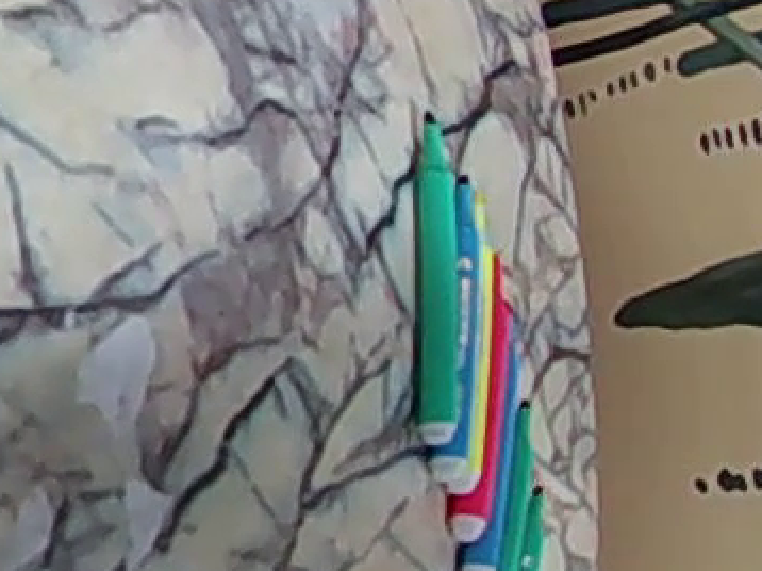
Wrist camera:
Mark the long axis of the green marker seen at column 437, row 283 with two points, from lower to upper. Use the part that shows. column 435, row 446 and column 430, row 120
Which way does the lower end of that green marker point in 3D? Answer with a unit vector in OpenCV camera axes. (0.02, 0.96, -0.27)
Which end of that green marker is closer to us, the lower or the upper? lower
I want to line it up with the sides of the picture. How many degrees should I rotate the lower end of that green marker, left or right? turn it left by 1°
